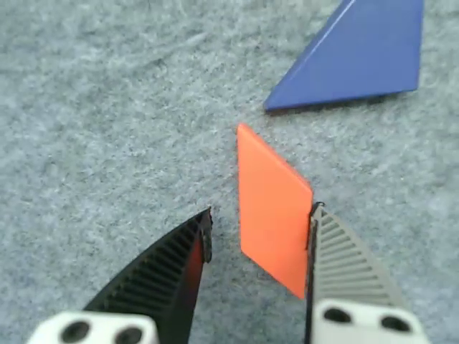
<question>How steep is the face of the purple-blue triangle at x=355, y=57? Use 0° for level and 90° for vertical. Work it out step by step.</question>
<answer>Normal (right, down, forward): (-0.04, 0.37, -0.93)
Up: (-0.04, 0.37, -0.93)
Result: 0°.</answer>
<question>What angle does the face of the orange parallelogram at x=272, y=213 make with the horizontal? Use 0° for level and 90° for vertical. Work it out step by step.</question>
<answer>Normal (right, down, forward): (-0.07, 0.38, -0.92)
Up: (-0.04, 0.37, -0.93)
Result: 2°.</answer>
